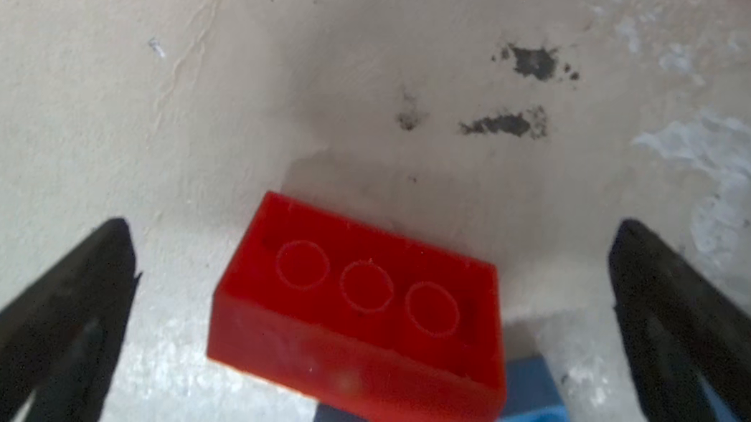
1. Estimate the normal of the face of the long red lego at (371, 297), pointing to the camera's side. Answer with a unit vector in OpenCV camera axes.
(0.20, -0.61, -0.77)
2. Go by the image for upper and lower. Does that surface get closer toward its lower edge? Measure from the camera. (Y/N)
Y
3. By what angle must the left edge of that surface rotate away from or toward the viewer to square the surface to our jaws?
Turn it away from the viewer by 11°
